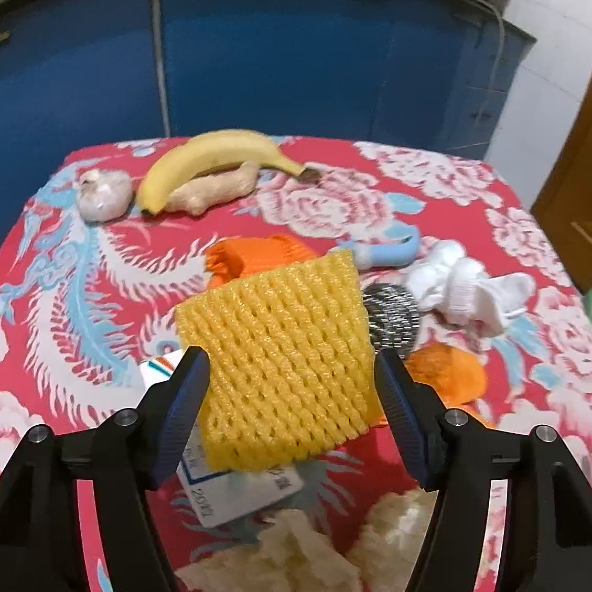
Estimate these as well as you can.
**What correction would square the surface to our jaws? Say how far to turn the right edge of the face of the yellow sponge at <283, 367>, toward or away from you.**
turn it toward me by 4°

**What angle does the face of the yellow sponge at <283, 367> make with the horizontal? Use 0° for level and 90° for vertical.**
32°

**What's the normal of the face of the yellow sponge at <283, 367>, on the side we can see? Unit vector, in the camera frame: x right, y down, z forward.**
[0.09, -0.06, -0.99]

